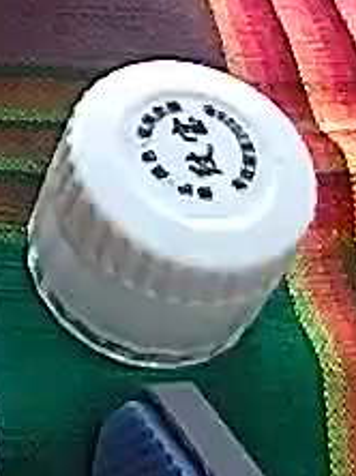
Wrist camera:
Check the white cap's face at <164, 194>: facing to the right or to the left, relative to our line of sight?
Right.
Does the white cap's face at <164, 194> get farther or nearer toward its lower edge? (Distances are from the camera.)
Nearer.
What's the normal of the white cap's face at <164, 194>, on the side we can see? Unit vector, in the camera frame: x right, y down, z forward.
(0.29, -0.57, -0.77)
